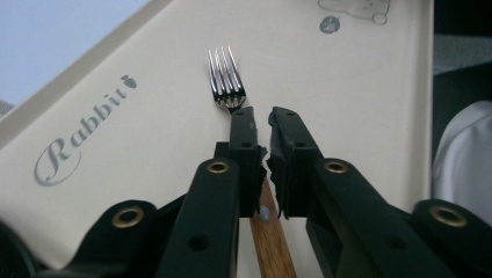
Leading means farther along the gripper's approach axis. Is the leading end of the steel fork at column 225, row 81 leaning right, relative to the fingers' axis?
no
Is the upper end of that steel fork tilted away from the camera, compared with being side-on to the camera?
yes
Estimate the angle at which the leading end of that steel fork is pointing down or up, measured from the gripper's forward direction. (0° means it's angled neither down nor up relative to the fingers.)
up by 35°
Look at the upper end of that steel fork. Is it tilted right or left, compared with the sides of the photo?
left
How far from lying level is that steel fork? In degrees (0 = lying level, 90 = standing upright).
1°
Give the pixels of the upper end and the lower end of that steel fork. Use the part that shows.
column 215, row 48 and column 235, row 111
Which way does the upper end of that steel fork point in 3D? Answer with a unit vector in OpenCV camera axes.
[-0.24, -0.77, 0.59]
